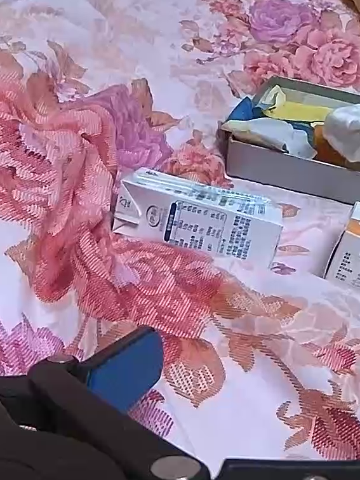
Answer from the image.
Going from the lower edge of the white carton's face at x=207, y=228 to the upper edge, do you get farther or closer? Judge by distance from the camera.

Closer.

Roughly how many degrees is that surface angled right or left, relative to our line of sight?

8 degrees left.

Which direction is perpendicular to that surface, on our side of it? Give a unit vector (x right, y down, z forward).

(-0.18, 0.24, -0.95)

